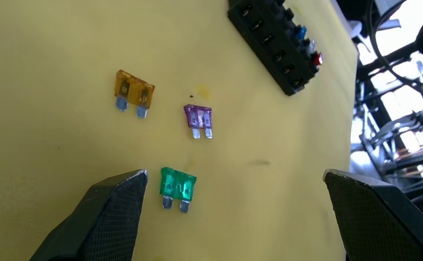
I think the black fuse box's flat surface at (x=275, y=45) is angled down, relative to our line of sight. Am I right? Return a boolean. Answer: true
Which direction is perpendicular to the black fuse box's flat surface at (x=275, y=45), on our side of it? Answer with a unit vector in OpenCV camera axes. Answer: [-0.09, 0.49, -0.87]
